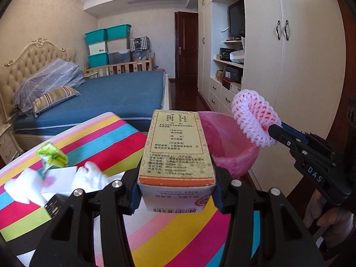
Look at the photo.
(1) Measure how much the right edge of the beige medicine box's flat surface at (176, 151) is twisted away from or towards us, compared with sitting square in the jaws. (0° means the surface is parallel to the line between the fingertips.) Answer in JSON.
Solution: {"direction": "away", "degrees": 2}
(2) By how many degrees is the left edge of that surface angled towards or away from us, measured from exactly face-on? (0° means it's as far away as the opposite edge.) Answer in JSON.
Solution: {"direction": "towards", "degrees": 4}
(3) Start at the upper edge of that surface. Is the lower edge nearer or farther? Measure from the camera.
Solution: nearer
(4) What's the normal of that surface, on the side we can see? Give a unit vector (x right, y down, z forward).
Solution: (0.06, -0.75, -0.66)
